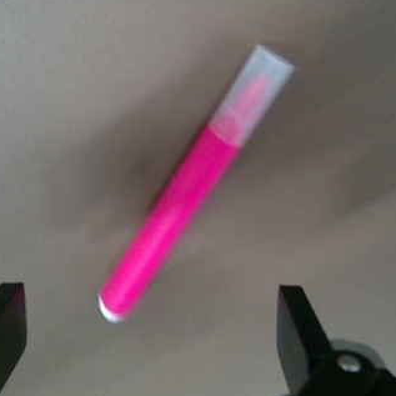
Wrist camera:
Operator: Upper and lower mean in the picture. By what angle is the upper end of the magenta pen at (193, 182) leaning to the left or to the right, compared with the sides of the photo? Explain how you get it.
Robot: Ends: upper (277, 55); lower (104, 317)
Result: to the right by 33 degrees
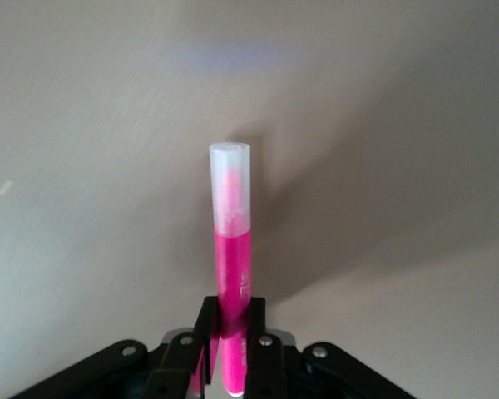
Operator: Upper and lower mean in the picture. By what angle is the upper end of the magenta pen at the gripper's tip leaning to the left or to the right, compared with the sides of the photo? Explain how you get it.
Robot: Ends: upper (231, 143); lower (234, 397)
Result: to the left by 1 degree
